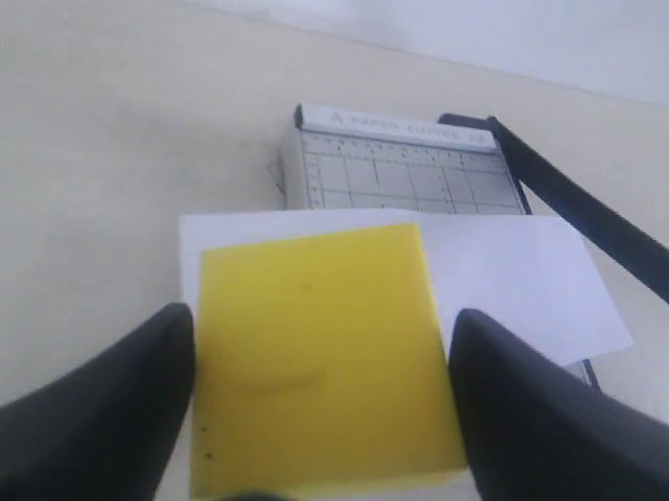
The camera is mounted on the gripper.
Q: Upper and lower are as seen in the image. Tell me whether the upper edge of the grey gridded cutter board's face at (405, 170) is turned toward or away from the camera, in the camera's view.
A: away from the camera
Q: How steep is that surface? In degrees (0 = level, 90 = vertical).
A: 1 degree
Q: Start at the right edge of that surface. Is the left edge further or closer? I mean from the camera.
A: closer
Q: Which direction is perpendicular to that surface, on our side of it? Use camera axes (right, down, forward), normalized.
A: x=0.36, y=-0.48, z=-0.80
